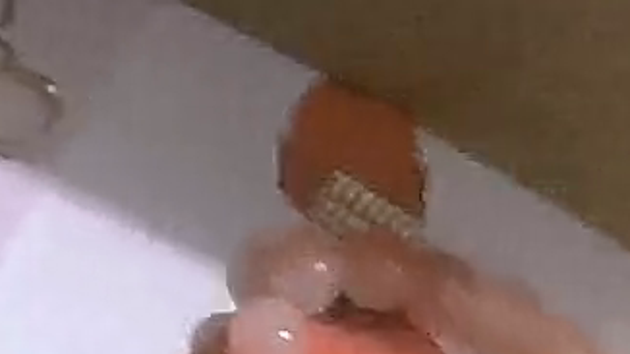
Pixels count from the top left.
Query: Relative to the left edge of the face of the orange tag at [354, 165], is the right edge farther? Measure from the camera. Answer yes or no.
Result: yes
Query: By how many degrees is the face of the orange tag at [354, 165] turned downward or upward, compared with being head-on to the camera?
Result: upward by 26°
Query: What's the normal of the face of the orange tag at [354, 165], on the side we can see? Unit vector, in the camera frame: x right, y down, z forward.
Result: (0.26, -0.41, -0.88)
